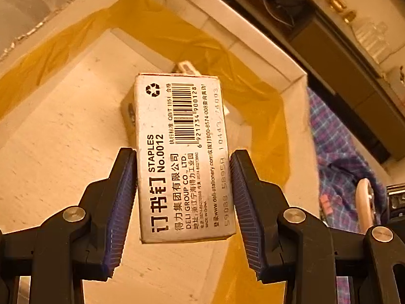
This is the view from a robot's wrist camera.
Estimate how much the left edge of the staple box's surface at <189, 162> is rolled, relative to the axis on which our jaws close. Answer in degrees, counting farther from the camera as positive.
-10

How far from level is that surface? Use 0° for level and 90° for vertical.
29 deg

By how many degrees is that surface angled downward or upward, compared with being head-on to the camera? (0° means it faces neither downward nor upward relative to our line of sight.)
7 deg upward

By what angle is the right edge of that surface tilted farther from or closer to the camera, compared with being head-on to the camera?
13 deg farther from the camera

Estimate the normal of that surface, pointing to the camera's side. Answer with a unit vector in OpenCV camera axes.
(0.26, -0.15, -0.95)

